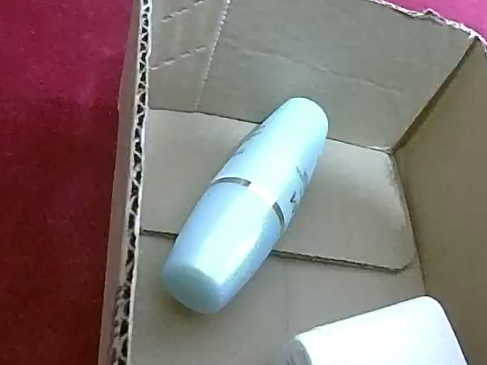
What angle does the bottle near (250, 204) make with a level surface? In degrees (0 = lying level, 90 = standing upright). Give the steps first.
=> Ends: lower (184, 305); upper (312, 101)
Axis, upper to lower (right, down, forward): [-0.42, 0.62, -0.66]
Up: [0.27, -0.60, -0.75]
Result: 1 degree
